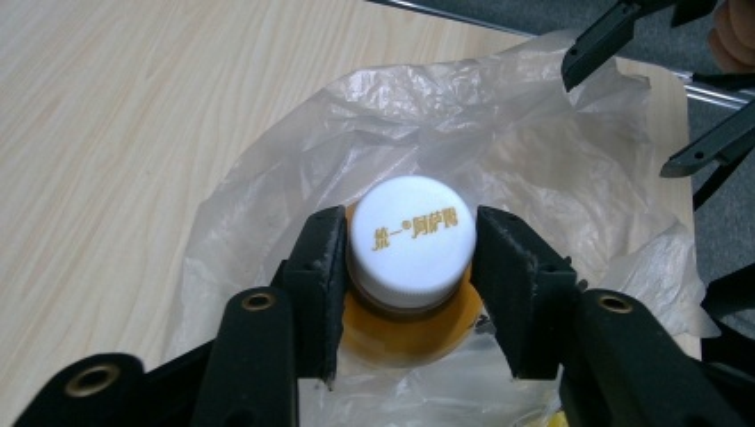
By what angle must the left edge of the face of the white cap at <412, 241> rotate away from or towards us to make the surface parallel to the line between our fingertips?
turn it 2° away from us
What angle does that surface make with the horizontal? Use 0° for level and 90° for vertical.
2°
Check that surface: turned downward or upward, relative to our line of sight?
up
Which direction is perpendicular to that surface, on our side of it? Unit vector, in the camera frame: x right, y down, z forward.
[0.04, -0.34, -0.94]
